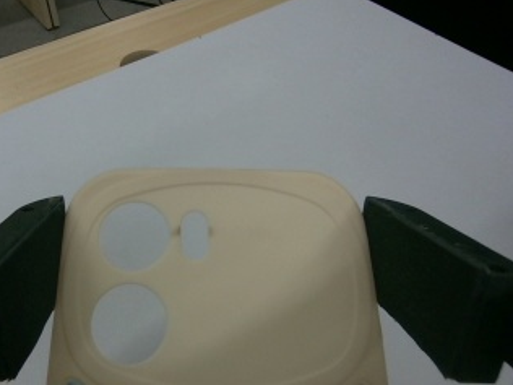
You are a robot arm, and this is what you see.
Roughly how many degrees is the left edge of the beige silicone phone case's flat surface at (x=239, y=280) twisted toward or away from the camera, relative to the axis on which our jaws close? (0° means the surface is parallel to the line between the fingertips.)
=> 2 degrees away from the camera
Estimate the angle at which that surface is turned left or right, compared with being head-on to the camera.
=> 7 degrees right
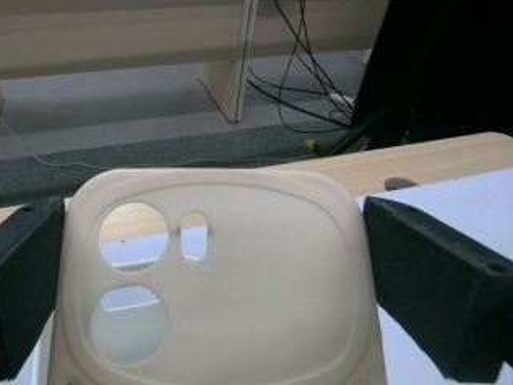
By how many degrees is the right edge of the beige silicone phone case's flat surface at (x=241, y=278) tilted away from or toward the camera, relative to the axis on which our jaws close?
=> 1 degree toward the camera
